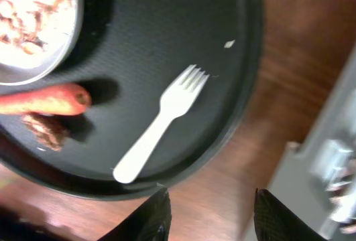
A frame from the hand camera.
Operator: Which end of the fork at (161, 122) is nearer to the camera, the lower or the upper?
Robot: the upper end
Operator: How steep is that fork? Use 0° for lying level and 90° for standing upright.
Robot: 2°
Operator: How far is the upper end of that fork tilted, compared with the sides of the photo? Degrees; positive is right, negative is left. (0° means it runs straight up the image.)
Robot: 35
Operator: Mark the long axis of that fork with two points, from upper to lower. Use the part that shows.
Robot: (200, 68) and (119, 182)
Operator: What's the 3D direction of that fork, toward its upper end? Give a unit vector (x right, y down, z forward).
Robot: [0.54, -0.73, -0.43]
